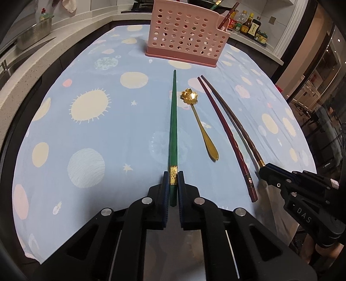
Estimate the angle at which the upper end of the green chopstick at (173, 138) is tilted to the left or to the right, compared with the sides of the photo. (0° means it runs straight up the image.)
Right by 1°.
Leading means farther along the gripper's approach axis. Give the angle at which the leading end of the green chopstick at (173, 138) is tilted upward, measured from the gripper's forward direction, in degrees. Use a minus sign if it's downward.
42
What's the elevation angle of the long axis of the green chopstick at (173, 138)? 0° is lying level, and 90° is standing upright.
3°.
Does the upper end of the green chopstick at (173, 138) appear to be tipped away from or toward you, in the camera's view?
Away.
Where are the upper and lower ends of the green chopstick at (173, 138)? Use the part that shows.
(174, 70) and (172, 206)
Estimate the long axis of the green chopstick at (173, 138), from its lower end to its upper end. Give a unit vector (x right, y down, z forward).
x=0.01, y=-0.84, z=0.54
